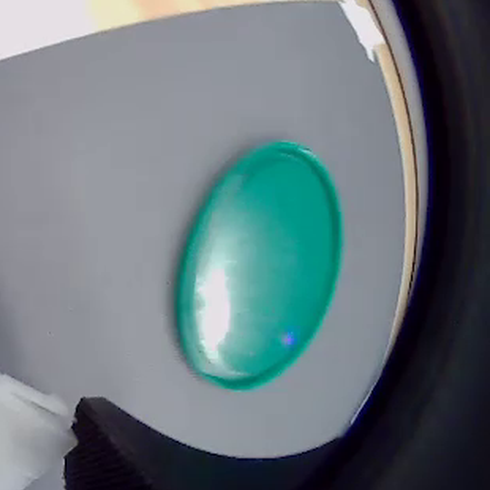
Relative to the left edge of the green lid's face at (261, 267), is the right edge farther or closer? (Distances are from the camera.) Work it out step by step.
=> Normal (right, down, forward): x=0.56, y=0.03, z=-0.82
Result: farther
